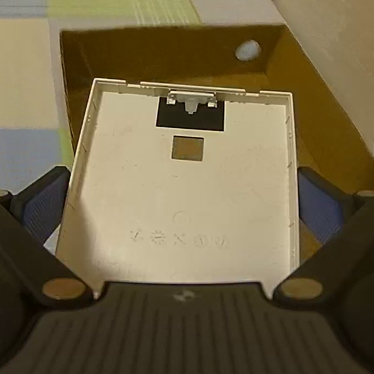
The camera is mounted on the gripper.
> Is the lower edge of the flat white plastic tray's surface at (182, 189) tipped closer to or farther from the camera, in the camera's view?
Closer.
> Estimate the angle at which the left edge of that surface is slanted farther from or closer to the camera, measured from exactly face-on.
0 deg.
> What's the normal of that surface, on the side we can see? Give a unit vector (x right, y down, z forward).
[0.00, -0.36, -0.93]
